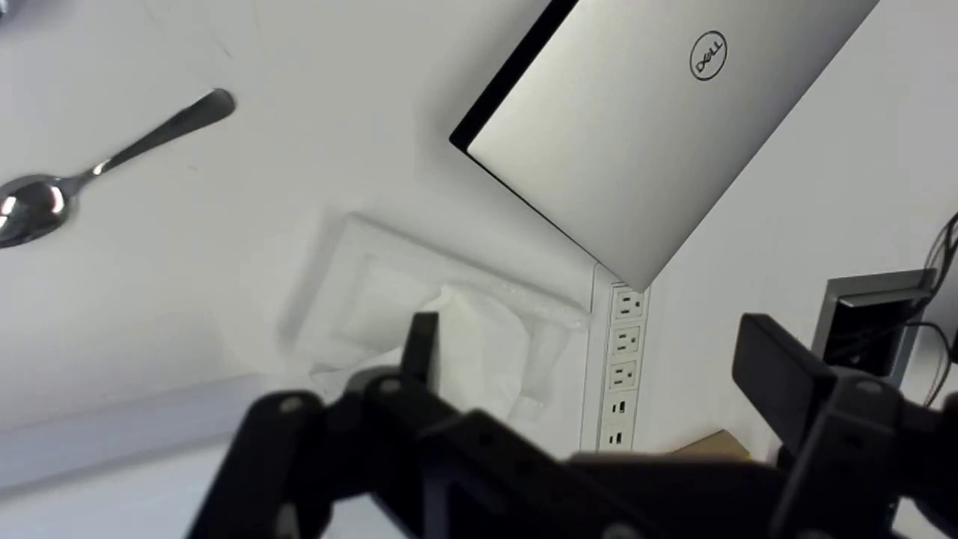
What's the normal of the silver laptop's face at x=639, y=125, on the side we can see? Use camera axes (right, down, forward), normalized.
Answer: x=0.35, y=0.43, z=-0.83
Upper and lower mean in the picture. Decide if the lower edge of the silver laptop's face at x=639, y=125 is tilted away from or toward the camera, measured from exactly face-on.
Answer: away from the camera
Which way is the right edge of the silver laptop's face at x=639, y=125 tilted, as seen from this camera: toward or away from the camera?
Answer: away from the camera
